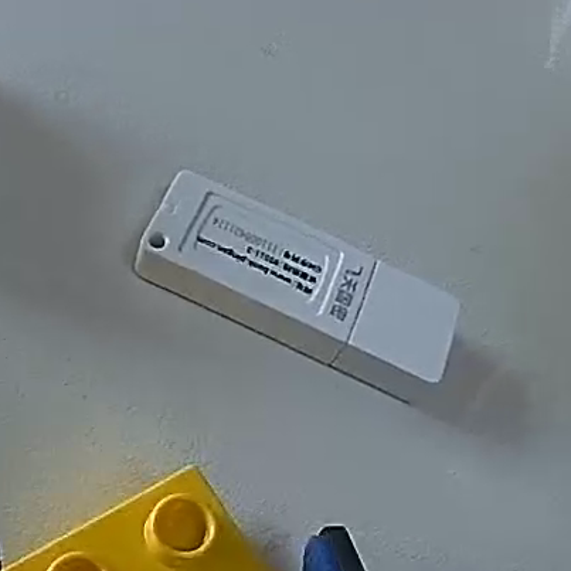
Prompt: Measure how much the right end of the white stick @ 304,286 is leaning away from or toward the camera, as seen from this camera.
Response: Away from the camera by 4°.

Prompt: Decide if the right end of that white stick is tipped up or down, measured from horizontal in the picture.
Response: Down.

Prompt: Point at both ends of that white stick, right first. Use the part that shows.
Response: 455,364 and 152,211

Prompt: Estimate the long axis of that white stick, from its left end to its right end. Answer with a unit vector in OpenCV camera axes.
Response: [0.89, 0.45, 0.04]

